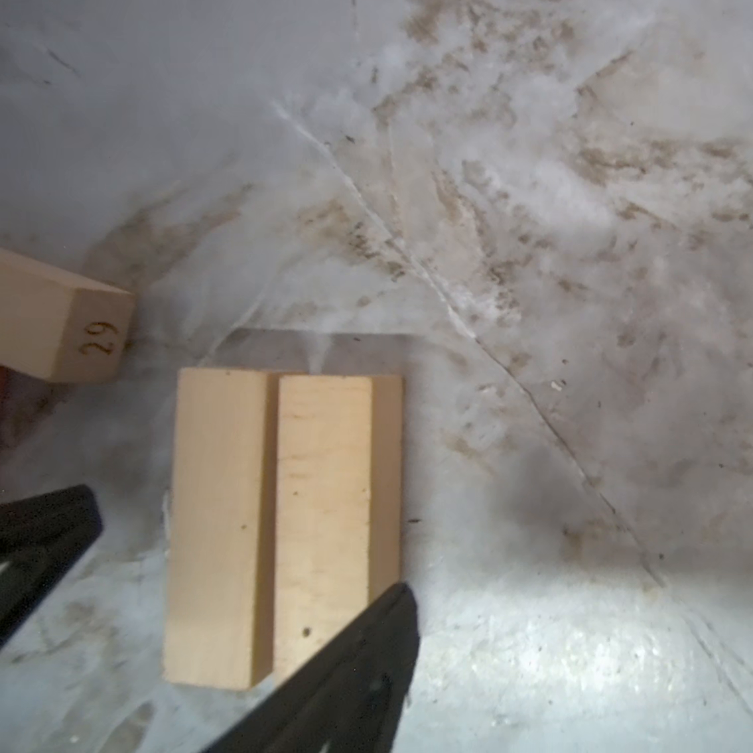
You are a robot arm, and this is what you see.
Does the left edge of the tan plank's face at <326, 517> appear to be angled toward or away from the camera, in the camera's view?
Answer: away from the camera
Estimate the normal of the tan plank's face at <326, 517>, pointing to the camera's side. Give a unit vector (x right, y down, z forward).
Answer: (-0.56, 0.03, -0.83)
